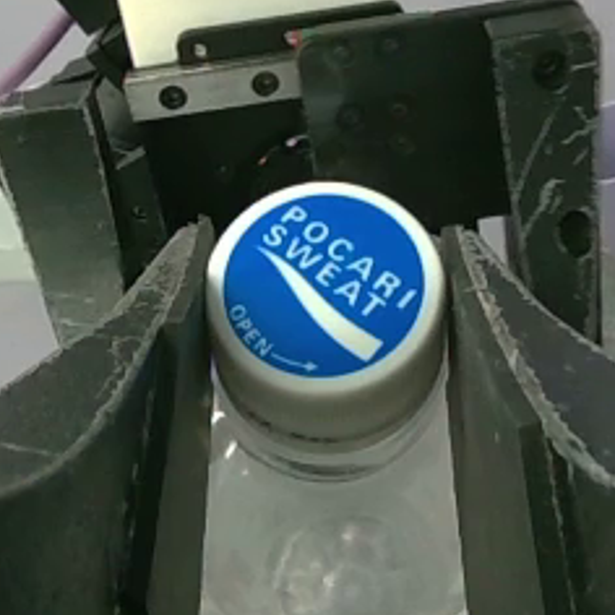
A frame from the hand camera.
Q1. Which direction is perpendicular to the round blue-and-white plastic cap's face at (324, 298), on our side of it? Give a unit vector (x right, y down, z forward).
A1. [-0.05, -0.34, -0.94]

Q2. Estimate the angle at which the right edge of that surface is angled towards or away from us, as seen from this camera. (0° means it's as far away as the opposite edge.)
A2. Towards by 2 degrees.

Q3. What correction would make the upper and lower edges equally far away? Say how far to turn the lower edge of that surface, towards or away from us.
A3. Turn it away from us by 20 degrees.

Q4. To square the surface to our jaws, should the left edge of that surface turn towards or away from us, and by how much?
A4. Turn it towards us by 1 degree.

